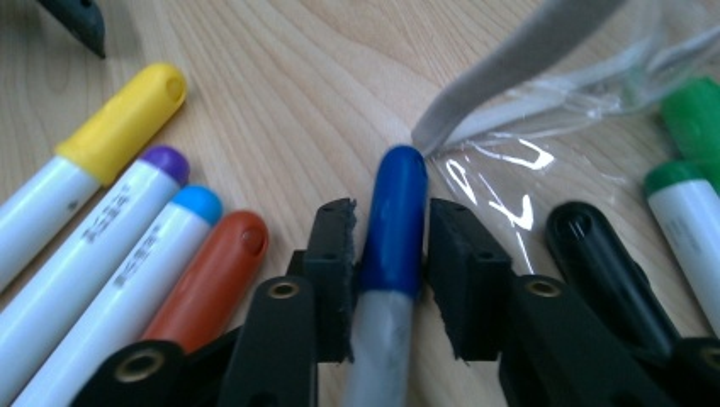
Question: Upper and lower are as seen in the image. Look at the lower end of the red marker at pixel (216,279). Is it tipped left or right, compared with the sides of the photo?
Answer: Left.

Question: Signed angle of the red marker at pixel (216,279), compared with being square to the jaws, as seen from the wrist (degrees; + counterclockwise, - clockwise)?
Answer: -33

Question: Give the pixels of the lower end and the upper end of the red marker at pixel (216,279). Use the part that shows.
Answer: (169,352) and (258,216)

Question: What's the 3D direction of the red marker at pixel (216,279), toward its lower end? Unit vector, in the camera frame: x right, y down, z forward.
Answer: (-0.42, 0.80, -0.43)

